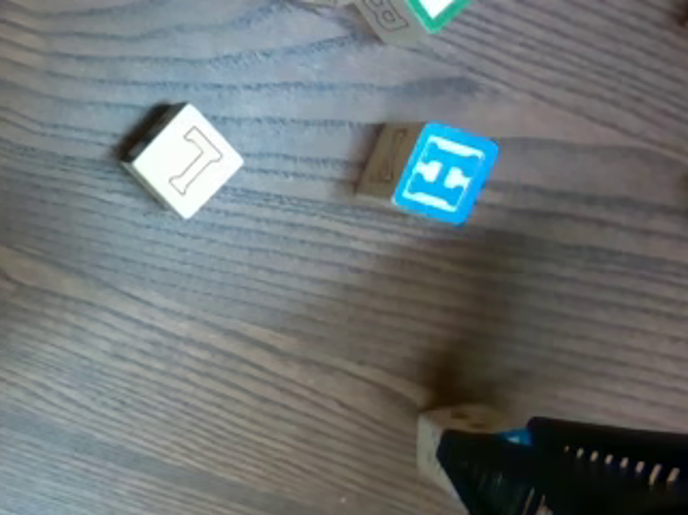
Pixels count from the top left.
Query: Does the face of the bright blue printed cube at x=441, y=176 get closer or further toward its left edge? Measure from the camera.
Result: Closer.
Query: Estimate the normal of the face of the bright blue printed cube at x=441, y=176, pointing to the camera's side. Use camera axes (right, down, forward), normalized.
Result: [0.40, 0.19, -0.90]
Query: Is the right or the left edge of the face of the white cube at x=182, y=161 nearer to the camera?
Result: The left edge.
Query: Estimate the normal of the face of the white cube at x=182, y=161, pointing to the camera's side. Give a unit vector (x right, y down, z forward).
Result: [0.39, 0.17, -0.90]
